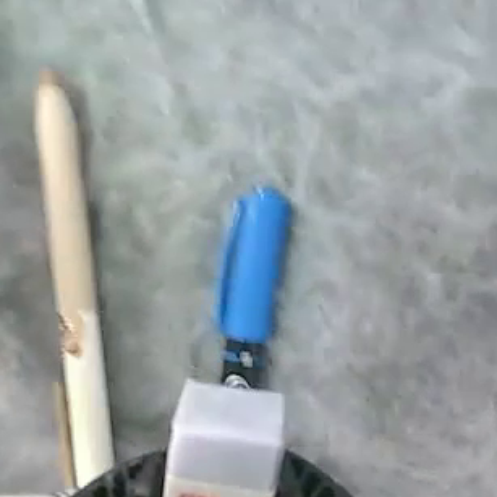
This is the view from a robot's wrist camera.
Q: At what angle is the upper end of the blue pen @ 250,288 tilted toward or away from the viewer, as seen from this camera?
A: away from the viewer by 2 degrees
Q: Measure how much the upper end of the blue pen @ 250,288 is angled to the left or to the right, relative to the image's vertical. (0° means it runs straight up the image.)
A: to the right by 7 degrees
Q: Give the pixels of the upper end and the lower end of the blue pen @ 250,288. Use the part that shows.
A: 263,186 and 237,387
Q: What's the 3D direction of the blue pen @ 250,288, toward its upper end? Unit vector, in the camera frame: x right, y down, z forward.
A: (0.13, -0.99, 0.09)
